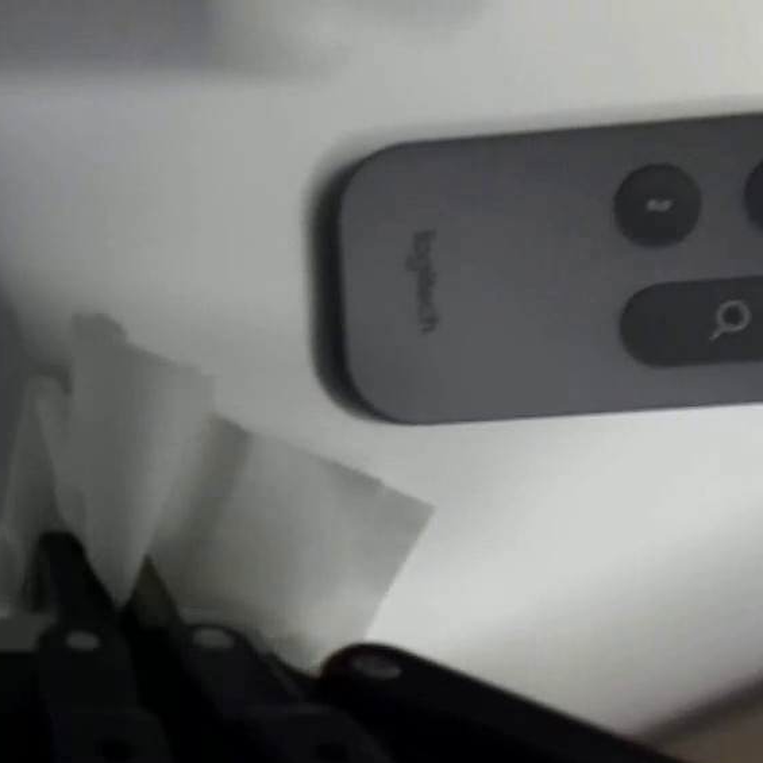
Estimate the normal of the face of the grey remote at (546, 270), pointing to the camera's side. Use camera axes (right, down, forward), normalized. (0.36, -0.07, -0.93)
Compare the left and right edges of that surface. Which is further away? Right
